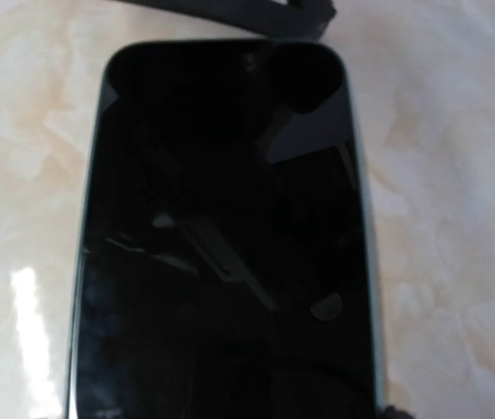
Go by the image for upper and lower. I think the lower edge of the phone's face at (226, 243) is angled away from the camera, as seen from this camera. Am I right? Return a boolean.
false
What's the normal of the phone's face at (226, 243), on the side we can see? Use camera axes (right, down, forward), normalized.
[0.03, -0.34, -0.94]
